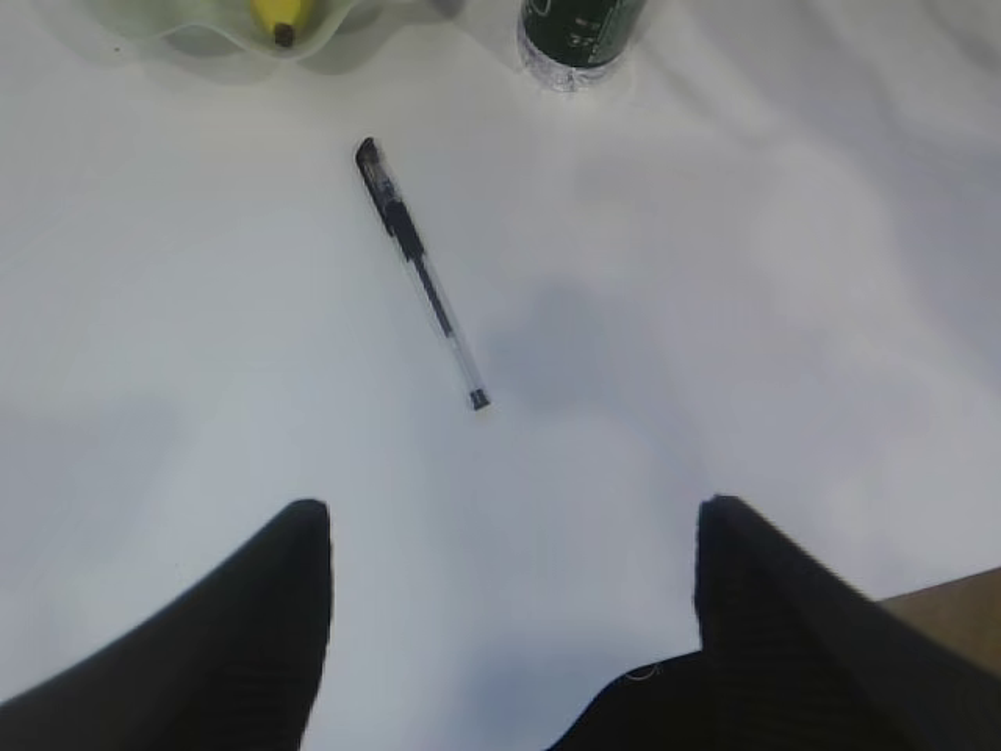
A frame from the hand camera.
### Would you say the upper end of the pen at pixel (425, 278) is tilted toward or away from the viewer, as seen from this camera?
Away from the viewer

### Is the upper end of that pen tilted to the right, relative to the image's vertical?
No

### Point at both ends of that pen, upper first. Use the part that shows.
(360, 141) and (486, 407)

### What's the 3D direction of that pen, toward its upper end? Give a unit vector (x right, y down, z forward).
[-0.43, -0.90, 0.09]

